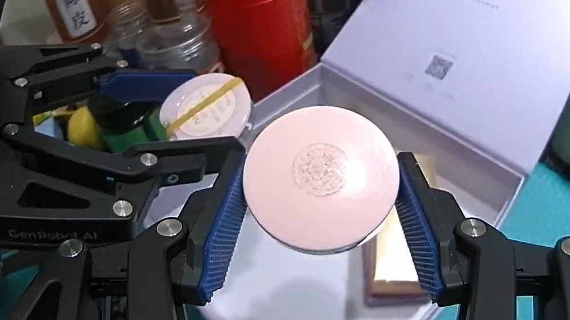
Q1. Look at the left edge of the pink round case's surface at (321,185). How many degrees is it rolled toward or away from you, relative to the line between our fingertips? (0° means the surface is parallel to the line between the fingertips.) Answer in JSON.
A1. {"direction": "away", "degrees": 4}

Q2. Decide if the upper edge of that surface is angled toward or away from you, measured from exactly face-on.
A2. away

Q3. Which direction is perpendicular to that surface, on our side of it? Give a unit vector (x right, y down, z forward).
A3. [-0.16, -0.37, -0.92]

